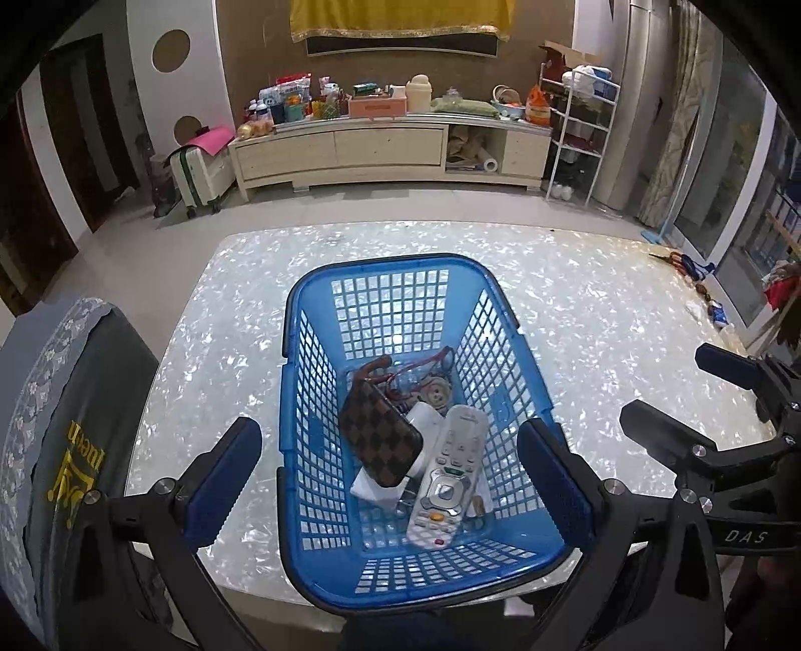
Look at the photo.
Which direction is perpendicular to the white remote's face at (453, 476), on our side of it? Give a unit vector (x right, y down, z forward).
x=0.05, y=-0.41, z=-0.91
